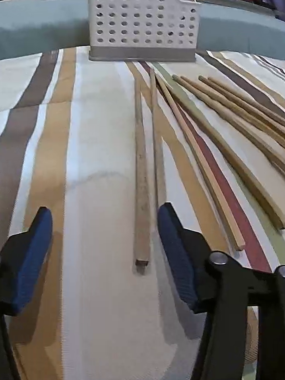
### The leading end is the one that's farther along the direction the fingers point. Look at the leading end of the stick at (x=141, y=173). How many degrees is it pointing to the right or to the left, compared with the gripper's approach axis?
6° to the right

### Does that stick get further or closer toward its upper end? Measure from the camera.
Further

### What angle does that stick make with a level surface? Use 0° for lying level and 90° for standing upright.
0°

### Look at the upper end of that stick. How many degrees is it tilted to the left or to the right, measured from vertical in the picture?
2° to the left

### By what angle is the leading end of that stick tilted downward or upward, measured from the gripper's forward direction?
23° upward

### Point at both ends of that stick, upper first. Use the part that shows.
(x=136, y=80) and (x=142, y=266)

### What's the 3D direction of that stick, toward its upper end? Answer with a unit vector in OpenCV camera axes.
[-0.03, -0.74, 0.68]

